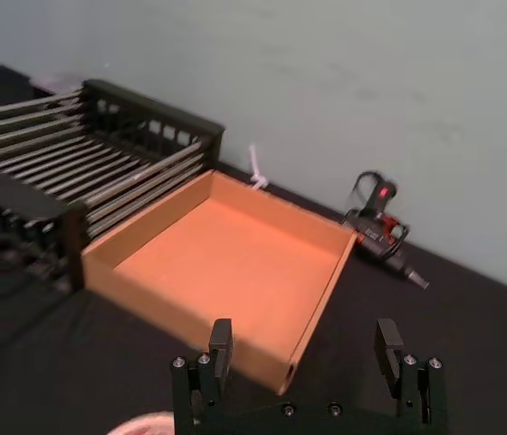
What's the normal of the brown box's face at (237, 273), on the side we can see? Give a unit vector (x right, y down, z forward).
[0.17, -0.81, -0.57]
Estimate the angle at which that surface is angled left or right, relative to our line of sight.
11 degrees right
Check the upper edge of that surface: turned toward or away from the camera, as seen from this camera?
away
